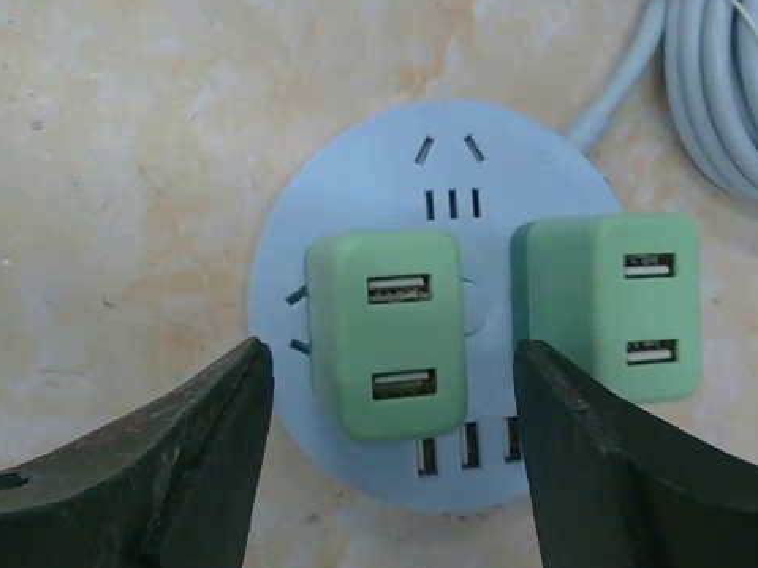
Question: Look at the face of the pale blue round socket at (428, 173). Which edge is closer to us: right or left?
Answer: left

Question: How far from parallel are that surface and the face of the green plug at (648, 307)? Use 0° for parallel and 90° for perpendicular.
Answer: 2 degrees

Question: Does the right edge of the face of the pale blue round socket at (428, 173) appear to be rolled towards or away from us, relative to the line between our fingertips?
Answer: away

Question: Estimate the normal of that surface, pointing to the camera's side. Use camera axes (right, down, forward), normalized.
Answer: (0.20, 0.02, -0.98)

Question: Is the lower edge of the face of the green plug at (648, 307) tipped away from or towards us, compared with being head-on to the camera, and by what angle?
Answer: away by 5 degrees

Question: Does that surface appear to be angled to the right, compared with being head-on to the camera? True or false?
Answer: true

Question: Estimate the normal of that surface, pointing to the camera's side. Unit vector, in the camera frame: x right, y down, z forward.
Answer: (0.17, 0.04, -0.99)

